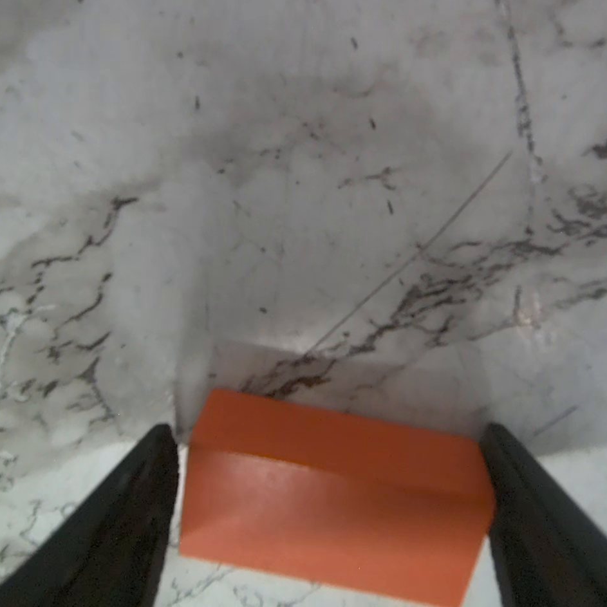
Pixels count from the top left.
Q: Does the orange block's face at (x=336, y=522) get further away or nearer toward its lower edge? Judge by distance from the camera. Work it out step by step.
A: Normal (right, down, forward): (-0.09, 0.43, -0.90)
Result: further away
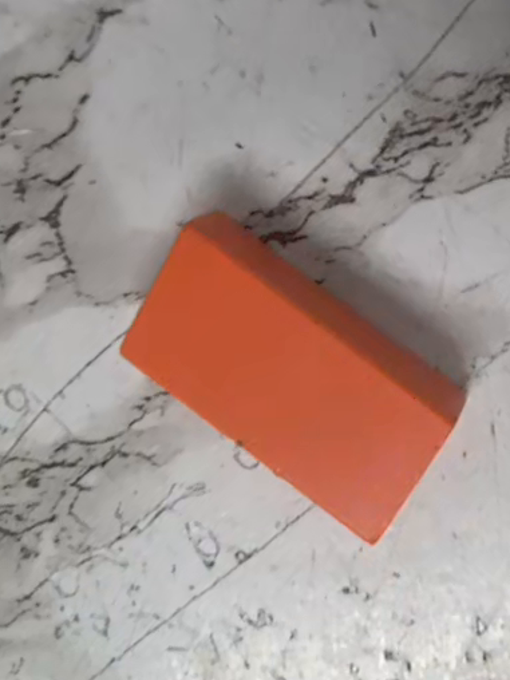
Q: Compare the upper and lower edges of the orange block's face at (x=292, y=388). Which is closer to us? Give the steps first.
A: Normal (right, down, forward): (-0.38, 0.25, -0.89)
Result: upper
